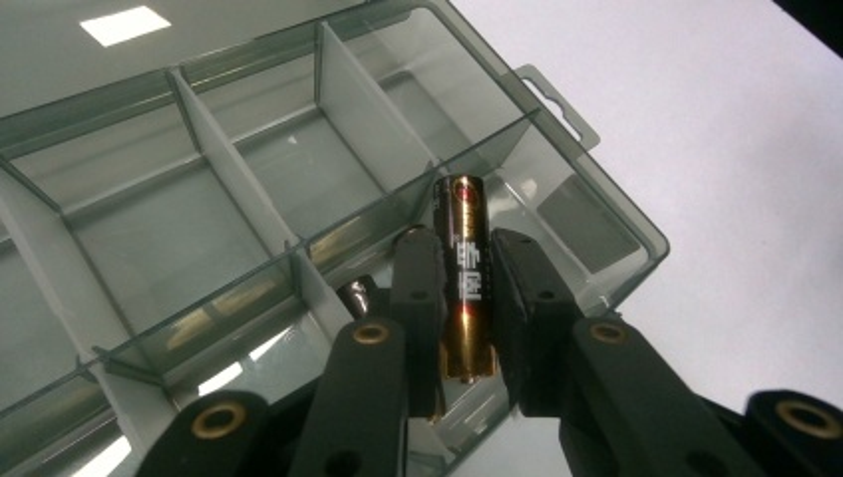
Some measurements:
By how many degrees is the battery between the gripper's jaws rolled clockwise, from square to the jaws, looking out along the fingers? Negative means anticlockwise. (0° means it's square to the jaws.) -3
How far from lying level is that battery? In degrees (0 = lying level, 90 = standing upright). 13 degrees.
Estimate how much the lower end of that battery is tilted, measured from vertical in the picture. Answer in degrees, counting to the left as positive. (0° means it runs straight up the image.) -3
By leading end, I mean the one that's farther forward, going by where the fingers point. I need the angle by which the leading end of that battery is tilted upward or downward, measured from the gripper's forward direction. Up by 63 degrees.
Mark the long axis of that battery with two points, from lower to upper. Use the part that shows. (472, 382) and (460, 175)
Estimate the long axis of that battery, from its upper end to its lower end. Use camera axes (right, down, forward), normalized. x=0.04, y=0.98, z=-0.17
